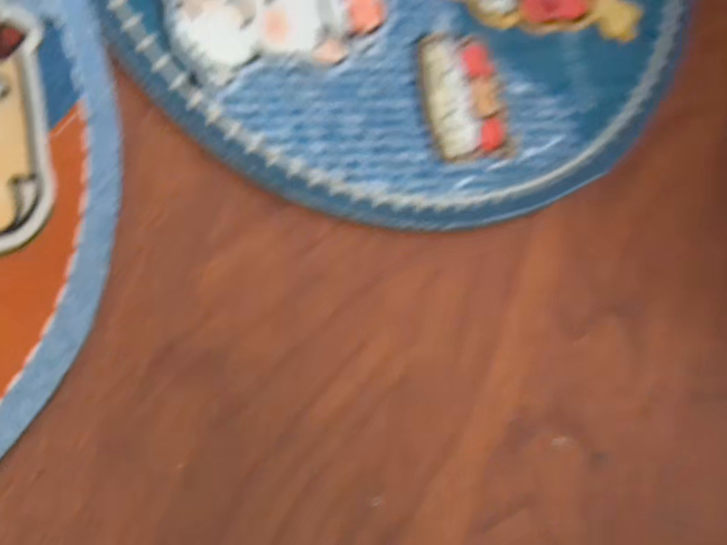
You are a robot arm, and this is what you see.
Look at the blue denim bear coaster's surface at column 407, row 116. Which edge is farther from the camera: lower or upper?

upper

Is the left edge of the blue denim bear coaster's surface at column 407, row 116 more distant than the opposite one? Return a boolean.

false

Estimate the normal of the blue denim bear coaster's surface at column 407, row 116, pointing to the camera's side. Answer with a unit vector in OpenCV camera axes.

[0.48, -0.44, -0.76]

